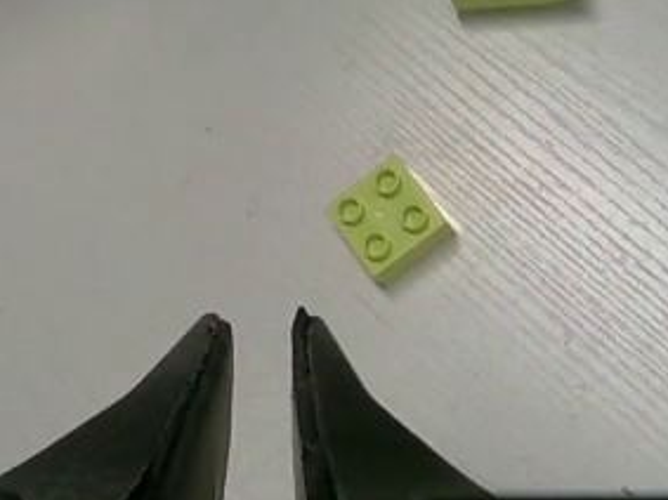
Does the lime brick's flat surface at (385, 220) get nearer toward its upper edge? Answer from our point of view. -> no
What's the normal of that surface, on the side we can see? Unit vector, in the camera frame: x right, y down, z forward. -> [-0.28, -0.18, -0.94]
